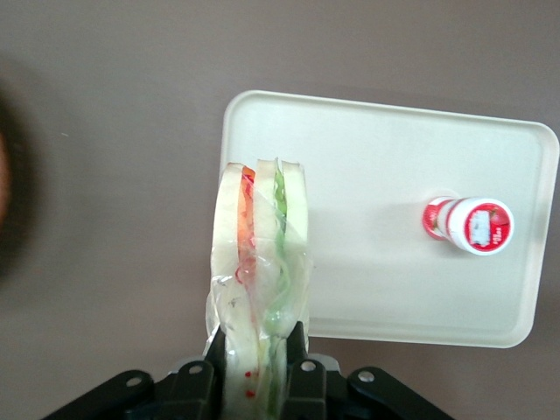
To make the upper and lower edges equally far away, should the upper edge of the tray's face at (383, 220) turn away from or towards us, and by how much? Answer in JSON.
{"turn": "away", "degrees": 5}
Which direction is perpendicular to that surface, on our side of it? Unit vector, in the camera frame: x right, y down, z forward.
(0.05, 0.06, -1.00)
